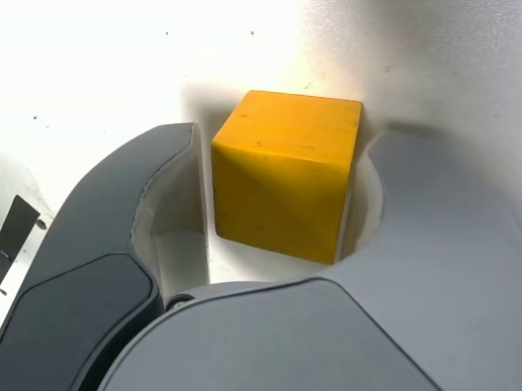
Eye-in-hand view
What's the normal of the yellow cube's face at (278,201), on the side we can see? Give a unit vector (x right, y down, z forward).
x=-0.25, y=0.53, z=-0.81
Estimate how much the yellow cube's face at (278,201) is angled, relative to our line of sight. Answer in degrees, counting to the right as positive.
-15
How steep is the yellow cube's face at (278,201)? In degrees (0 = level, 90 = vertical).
5 deg.
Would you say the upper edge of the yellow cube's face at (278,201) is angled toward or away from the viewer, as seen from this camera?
Toward.
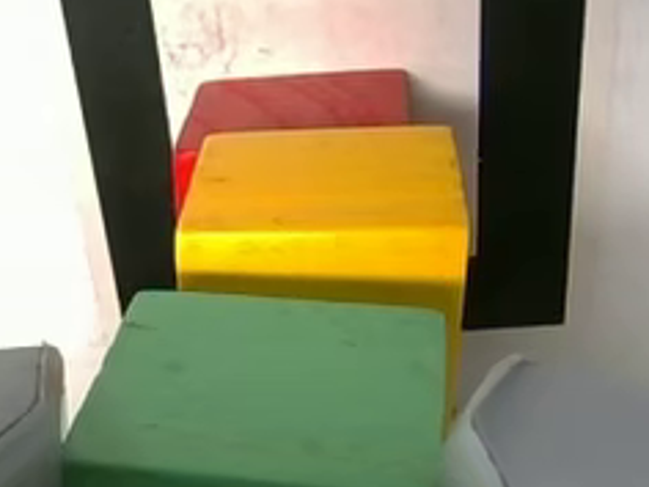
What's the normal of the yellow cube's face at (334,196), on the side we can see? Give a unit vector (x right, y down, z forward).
x=-0.01, y=-0.90, z=-0.44
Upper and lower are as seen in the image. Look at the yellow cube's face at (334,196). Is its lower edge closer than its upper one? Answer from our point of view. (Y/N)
Y
